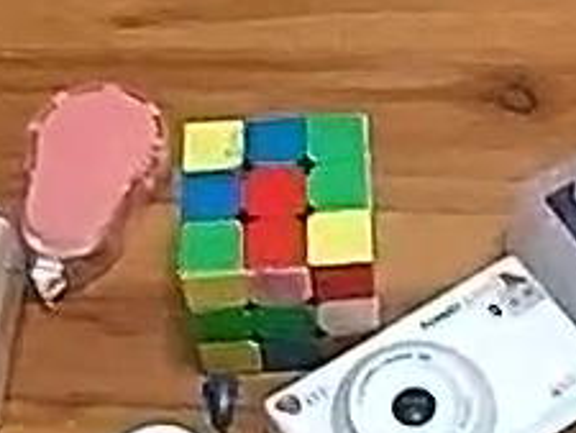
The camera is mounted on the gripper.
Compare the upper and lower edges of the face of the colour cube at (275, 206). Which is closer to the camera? lower
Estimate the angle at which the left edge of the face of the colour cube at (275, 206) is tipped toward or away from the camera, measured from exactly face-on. away by 7°
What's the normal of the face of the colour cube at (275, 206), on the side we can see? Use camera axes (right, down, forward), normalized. x=-0.09, y=-0.59, z=-0.81
